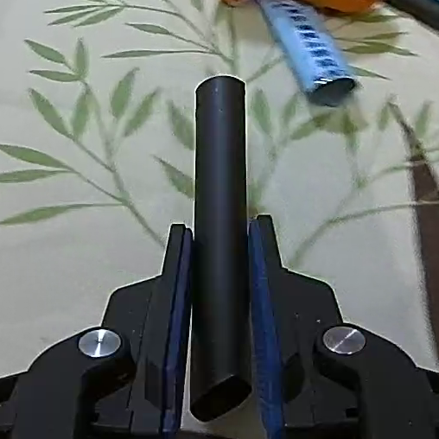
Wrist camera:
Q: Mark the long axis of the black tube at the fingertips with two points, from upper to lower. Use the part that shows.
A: <219, 76> and <223, 420>
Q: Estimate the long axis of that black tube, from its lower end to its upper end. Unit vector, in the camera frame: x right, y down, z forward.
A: [-0.01, -0.86, 0.51]
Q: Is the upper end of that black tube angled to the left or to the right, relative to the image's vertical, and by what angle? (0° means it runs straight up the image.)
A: Left by 1 degree
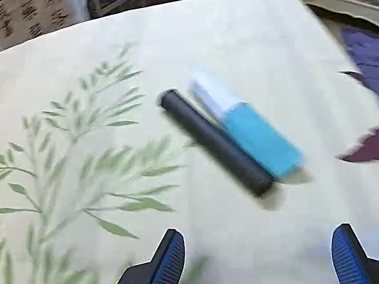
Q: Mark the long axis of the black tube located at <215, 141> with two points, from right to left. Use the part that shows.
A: <267, 190> and <163, 93>
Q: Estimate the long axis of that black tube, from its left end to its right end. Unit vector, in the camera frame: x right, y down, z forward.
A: [0.55, 0.55, -0.63]
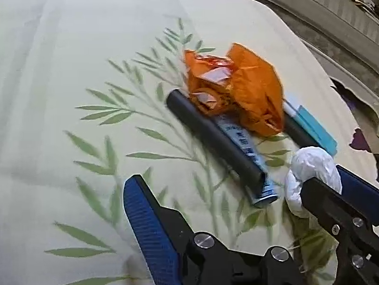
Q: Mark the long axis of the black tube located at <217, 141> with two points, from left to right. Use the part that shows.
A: <167, 96> and <265, 189>
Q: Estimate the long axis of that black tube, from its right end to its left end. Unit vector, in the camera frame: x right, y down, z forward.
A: [-0.66, -0.62, 0.42]
